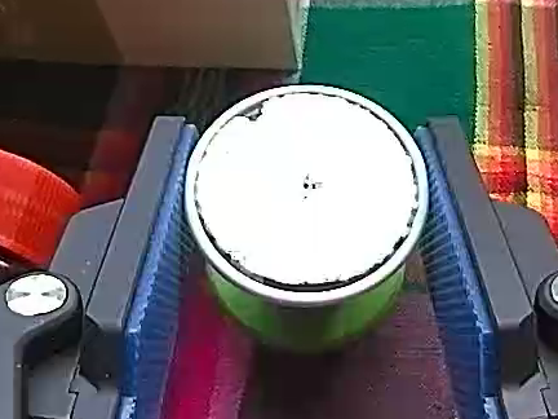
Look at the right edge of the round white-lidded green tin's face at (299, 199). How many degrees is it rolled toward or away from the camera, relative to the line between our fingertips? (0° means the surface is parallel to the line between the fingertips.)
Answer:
1° toward
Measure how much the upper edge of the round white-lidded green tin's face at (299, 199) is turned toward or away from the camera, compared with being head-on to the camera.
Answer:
21° away
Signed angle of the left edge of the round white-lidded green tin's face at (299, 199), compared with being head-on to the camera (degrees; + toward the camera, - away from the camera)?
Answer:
0
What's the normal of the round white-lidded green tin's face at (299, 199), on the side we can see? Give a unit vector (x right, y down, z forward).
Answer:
x=-0.03, y=-0.34, z=-0.94
